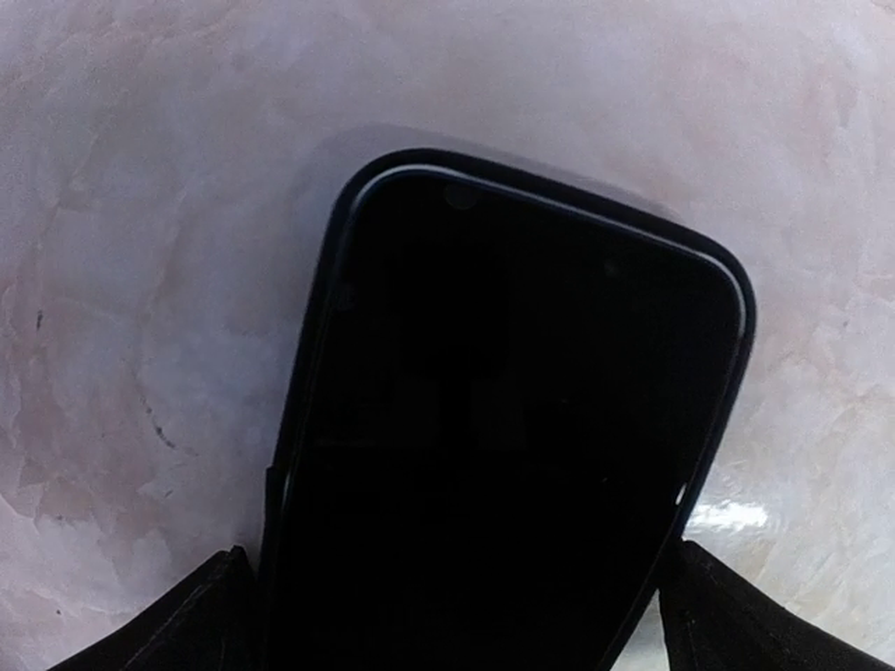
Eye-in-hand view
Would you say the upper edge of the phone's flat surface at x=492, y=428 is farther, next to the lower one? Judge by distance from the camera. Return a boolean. false
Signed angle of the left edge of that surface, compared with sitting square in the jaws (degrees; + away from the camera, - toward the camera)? -1
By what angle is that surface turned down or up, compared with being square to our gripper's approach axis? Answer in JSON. {"direction": "up", "degrees": 18}
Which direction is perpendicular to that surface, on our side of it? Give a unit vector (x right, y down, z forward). [0.02, 0.14, -0.99]
